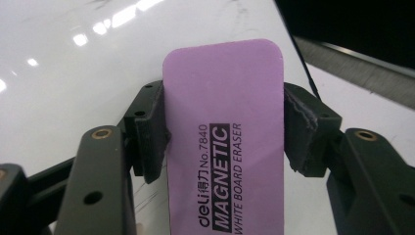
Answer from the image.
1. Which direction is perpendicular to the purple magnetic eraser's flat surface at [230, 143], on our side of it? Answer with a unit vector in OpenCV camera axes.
x=-0.20, y=0.18, z=-0.96
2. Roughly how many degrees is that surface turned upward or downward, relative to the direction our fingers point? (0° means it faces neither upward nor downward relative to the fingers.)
7 deg upward.
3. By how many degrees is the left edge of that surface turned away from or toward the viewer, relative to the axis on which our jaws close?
11 deg away from the viewer.
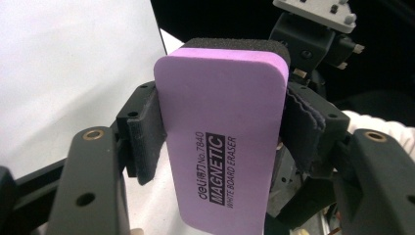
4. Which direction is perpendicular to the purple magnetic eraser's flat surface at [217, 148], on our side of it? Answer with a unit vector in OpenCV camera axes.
x=-0.35, y=0.42, z=-0.84
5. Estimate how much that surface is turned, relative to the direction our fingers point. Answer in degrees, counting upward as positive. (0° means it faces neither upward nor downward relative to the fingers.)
-9
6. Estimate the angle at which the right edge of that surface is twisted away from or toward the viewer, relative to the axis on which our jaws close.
20 deg toward the viewer.
